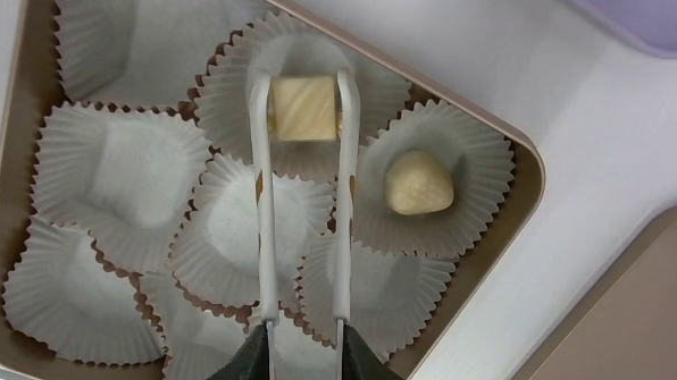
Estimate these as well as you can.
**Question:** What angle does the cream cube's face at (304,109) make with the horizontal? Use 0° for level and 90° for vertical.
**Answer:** 7 deg

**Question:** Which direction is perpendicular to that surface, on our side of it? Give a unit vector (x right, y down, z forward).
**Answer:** [0.09, 0.16, -0.98]

